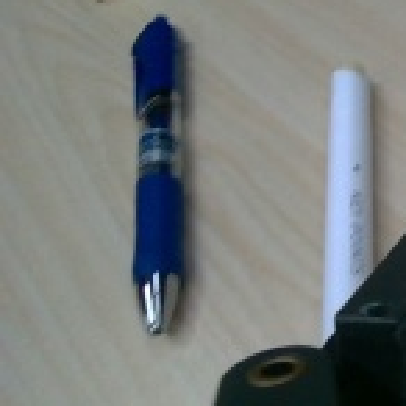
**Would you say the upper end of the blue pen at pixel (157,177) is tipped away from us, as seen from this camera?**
yes

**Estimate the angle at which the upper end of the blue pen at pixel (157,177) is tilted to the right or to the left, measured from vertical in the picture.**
to the left by 1 degree

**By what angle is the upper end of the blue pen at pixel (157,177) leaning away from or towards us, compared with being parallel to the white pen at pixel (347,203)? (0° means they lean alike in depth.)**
away from us by 8 degrees

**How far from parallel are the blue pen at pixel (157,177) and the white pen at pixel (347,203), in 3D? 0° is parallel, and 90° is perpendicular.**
12 degrees

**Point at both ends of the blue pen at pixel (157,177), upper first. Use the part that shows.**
(155,17) and (160,334)

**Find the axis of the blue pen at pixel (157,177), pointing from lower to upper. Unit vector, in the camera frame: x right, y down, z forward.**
x=-0.04, y=-0.73, z=0.68

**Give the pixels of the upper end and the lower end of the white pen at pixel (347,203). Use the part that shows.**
(352,67) and (342,339)

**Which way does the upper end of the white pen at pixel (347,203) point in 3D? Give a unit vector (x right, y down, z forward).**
x=0.14, y=-0.80, z=0.59

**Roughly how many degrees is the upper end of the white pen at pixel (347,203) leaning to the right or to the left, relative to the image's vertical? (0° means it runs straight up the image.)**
to the right by 2 degrees

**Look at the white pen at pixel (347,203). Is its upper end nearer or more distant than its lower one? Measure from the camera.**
more distant

